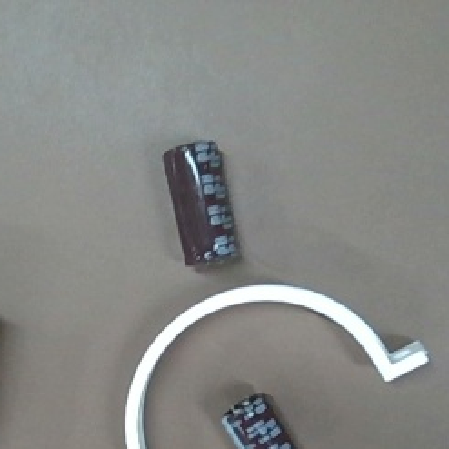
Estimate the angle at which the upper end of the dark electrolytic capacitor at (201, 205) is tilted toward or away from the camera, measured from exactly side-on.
4° away.

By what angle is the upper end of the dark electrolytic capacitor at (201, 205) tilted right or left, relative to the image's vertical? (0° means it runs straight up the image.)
10° left.

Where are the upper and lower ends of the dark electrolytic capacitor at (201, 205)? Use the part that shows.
(190, 143) and (212, 265)

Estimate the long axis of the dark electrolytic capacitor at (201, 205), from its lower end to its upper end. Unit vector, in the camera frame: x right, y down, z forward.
x=-0.19, y=-0.98, z=0.05

